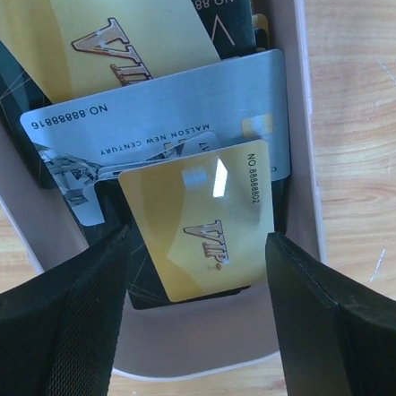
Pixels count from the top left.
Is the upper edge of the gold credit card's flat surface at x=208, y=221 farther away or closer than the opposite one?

closer

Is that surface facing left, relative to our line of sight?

nope

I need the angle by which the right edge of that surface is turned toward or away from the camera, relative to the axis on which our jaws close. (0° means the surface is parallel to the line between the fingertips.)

9 degrees away from the camera

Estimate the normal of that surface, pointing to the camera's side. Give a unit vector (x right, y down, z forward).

x=0.13, y=0.67, z=-0.74

